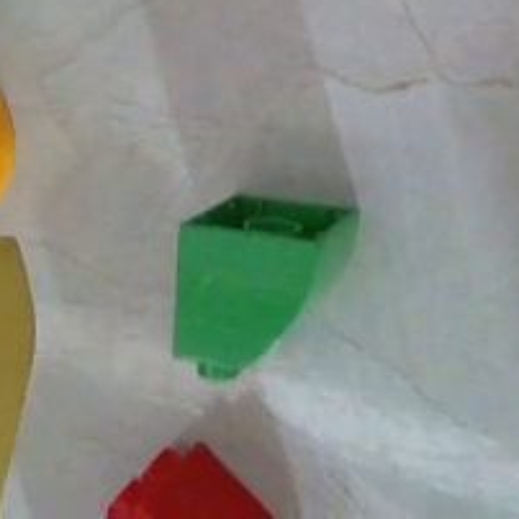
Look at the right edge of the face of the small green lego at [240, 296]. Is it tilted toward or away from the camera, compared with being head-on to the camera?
toward the camera
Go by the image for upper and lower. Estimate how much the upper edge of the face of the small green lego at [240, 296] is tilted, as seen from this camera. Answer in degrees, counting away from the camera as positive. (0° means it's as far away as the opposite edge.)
-19
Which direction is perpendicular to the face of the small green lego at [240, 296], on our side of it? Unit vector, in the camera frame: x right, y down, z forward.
x=-0.35, y=0.27, z=-0.90
